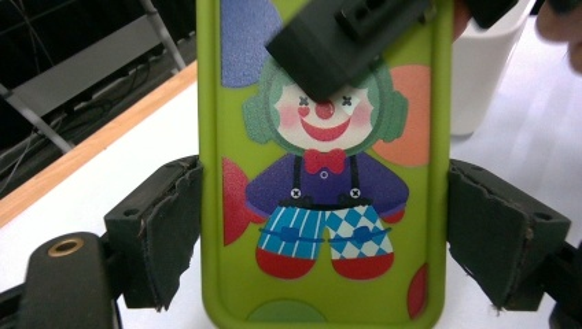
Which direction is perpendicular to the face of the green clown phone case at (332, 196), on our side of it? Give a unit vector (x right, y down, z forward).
(-0.04, -0.01, -1.00)
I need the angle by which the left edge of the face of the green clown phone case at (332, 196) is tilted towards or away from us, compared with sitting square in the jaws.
Away by 2°.
